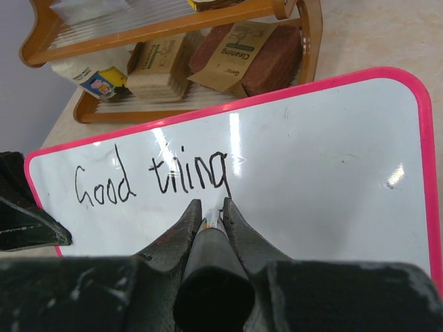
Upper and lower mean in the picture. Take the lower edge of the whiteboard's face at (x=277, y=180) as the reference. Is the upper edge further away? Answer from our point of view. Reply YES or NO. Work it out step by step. Normal (right, down, forward): (-0.39, 0.25, -0.89)
Result: NO
